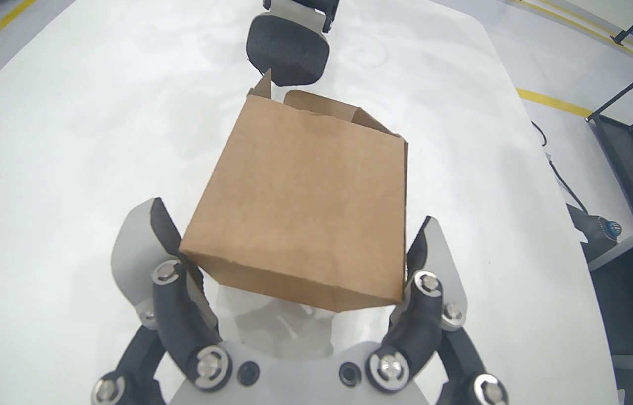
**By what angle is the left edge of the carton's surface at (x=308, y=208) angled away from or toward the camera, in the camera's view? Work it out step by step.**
Normal (right, down, forward): (0.20, -0.45, -0.87)
Result: Toward by 11 degrees

